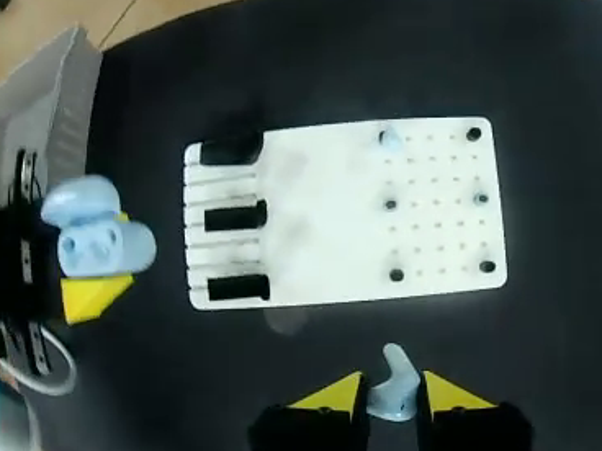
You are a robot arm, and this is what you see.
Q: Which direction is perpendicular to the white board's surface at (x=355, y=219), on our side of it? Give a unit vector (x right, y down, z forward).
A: (-0.22, -0.07, -0.97)
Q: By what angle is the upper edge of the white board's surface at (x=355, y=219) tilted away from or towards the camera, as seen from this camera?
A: 5° away from the camera
